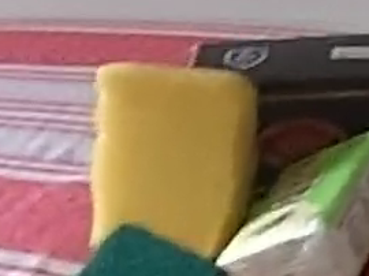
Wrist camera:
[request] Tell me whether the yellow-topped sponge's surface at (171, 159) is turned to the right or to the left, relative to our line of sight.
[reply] Left.
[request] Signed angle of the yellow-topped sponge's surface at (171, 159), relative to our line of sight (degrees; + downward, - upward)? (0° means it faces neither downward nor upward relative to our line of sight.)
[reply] 7
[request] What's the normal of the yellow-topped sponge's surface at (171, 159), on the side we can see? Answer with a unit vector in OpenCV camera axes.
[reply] [-0.27, 0.09, -0.96]
